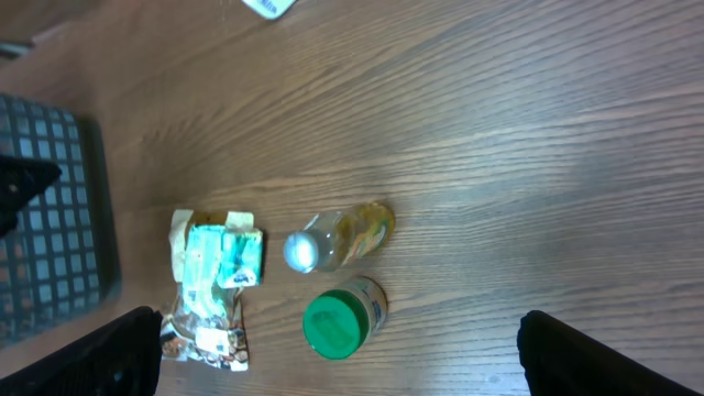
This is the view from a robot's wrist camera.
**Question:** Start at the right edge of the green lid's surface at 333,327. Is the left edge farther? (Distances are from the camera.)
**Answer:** Yes.

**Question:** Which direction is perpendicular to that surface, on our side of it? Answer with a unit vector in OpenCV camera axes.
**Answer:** [-0.41, 0.03, -0.91]

